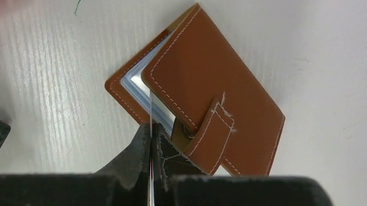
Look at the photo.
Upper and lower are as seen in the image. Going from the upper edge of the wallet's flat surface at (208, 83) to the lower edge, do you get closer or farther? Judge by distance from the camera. Closer
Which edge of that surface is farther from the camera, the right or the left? Right
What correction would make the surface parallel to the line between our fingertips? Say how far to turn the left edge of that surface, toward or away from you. Turn it 32° away from me
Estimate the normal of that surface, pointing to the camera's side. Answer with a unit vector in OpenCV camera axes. x=0.62, y=-0.15, z=-0.77
